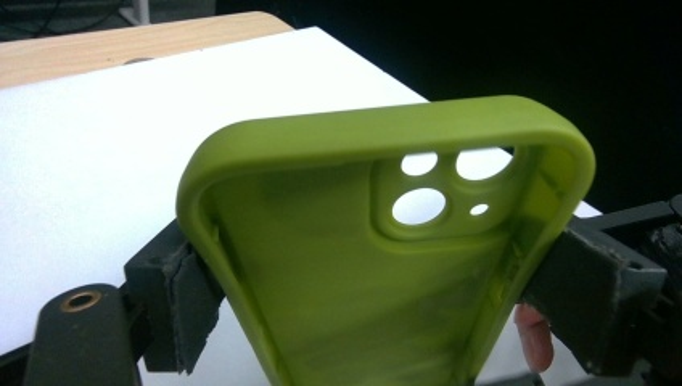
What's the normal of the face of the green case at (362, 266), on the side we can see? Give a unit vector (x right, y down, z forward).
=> [0.12, 0.55, -0.82]
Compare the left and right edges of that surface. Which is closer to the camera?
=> The left edge.
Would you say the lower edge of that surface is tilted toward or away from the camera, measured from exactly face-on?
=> Away from the camera.
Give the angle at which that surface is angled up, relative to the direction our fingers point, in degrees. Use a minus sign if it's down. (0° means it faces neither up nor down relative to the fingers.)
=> -16
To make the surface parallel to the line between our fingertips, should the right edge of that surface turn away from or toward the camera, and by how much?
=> Turn it 7 degrees toward the camera.
